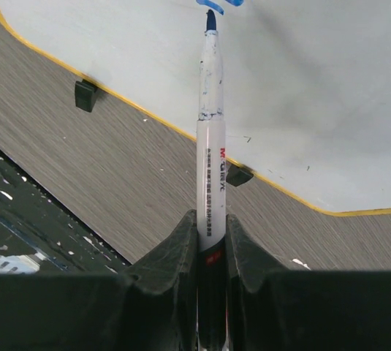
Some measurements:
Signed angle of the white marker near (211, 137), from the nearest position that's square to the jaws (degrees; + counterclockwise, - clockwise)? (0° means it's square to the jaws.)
-1
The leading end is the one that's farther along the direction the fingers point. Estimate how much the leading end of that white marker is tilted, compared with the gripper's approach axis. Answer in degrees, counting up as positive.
46
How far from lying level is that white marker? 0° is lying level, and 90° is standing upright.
20 degrees
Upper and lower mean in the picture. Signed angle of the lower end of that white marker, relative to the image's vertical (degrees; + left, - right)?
0
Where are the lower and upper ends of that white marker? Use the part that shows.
(210, 251) and (211, 12)
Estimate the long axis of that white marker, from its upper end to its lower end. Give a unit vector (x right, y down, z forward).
[0.00, 1.00, 0.09]
